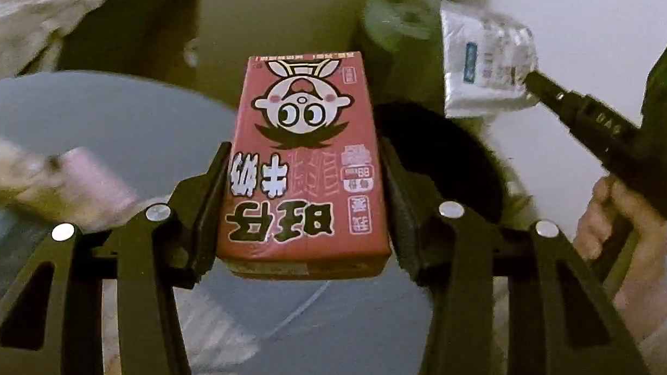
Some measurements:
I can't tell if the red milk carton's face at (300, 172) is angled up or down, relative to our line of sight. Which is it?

up

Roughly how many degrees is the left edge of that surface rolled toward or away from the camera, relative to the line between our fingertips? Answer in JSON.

{"direction": "away", "degrees": 6}

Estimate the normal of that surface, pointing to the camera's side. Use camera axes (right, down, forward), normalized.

(-0.03, -0.44, -0.90)

